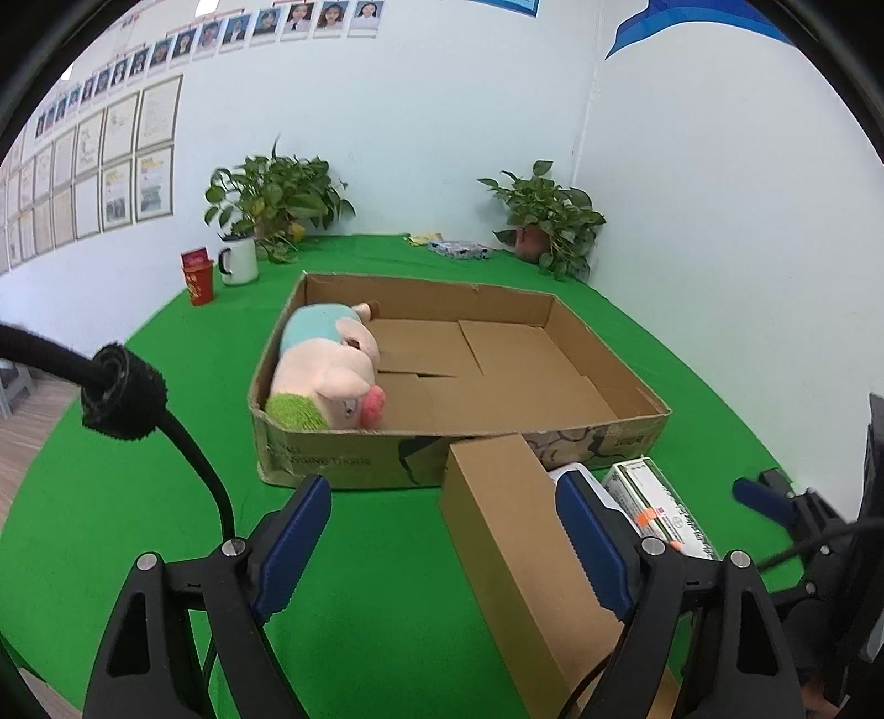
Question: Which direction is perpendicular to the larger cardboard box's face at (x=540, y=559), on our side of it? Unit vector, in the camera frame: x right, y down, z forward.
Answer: [0.08, -0.86, -0.49]

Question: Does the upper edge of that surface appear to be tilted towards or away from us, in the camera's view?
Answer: Away

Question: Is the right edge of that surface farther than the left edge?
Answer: Yes

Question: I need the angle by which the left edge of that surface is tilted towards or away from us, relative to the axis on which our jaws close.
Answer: 4° towards

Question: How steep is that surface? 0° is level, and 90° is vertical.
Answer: 4°

